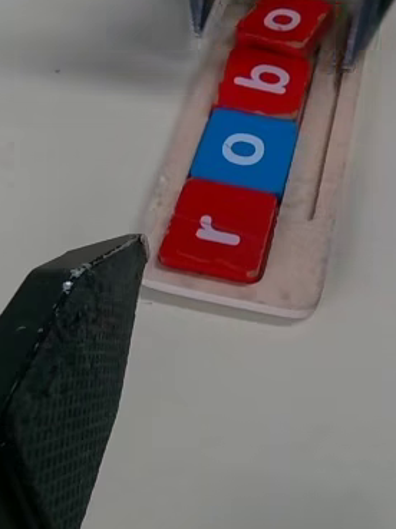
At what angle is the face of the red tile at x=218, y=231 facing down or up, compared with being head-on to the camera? up by 27 deg
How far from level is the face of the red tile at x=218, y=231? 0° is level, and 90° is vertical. 2 deg
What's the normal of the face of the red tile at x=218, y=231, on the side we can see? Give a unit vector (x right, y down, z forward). x=-0.07, y=-0.41, z=-0.91
